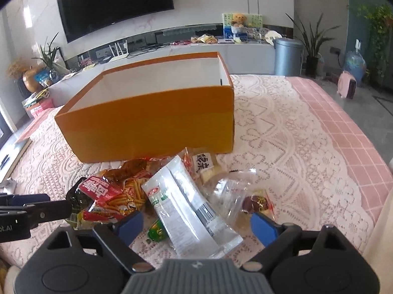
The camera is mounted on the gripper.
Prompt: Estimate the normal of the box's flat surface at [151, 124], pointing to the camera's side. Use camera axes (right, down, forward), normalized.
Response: x=-0.03, y=0.66, z=-0.75

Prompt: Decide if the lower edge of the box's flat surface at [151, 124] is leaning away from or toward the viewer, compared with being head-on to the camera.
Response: away from the viewer

